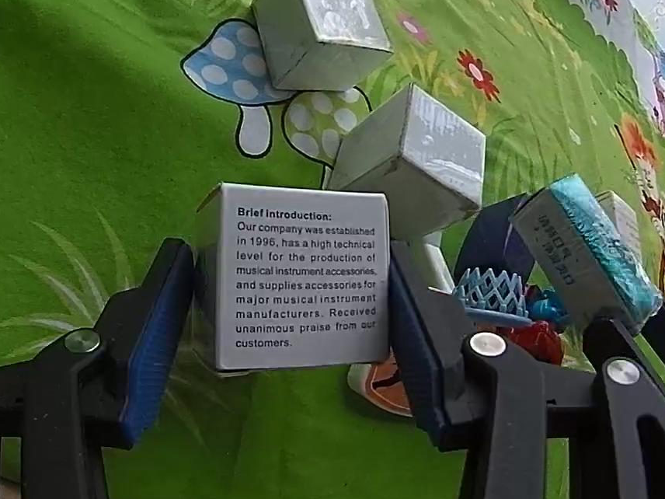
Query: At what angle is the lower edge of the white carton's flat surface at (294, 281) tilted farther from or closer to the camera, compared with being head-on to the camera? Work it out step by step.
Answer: Normal (right, down, forward): x=0.38, y=-0.10, z=-0.92
Result: 2 degrees closer.
